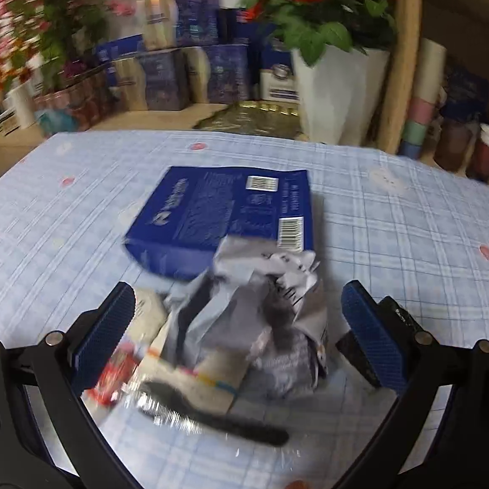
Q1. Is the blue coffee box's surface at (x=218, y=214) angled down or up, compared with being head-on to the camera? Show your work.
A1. Normal (right, down, forward): (-0.01, -0.65, -0.76)
Result: Up.

